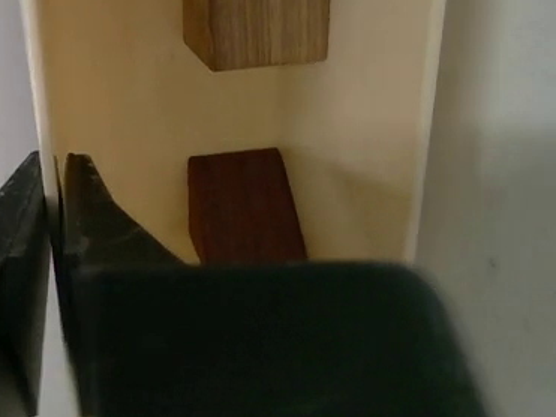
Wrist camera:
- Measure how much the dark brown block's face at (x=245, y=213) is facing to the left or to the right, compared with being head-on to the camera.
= 4° left
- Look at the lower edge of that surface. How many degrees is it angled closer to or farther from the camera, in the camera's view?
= 23° closer
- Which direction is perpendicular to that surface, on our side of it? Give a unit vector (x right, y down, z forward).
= x=-0.02, y=-0.39, z=-0.92
